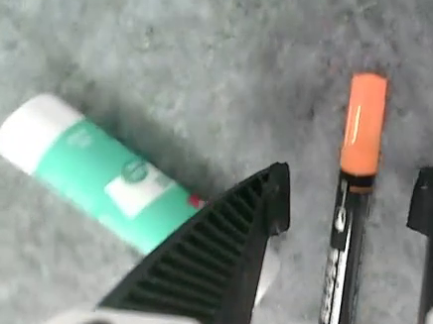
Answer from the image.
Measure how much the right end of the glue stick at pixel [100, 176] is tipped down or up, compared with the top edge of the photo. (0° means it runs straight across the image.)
35 degrees down.
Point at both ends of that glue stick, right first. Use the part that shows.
[180, 231] and [11, 114]
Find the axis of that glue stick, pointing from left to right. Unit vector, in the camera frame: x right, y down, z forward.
[0.81, 0.59, -0.05]
